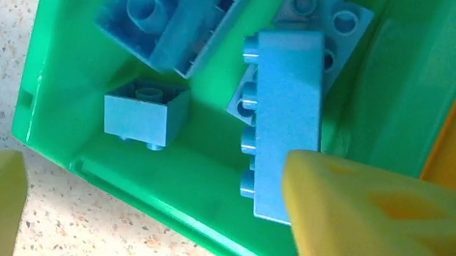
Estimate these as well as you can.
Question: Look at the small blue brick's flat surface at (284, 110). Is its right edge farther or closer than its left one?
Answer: closer

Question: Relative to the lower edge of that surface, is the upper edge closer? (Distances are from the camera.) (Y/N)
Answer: Y

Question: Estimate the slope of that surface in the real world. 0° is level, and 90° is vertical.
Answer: 3 deg

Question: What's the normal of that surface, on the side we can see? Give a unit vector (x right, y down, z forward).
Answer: (-0.29, 0.27, -0.92)

